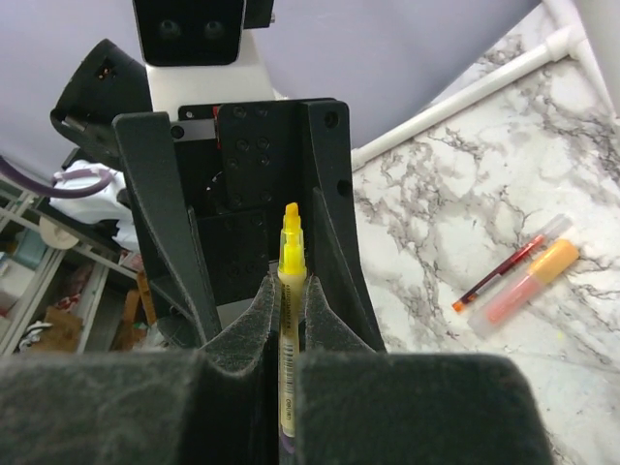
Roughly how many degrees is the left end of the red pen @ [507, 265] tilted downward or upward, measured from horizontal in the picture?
Down by 39°.
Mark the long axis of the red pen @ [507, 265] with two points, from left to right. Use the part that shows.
[454, 308] and [567, 217]
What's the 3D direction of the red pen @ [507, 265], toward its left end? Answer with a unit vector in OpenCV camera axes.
[-0.71, 0.67, 0.21]
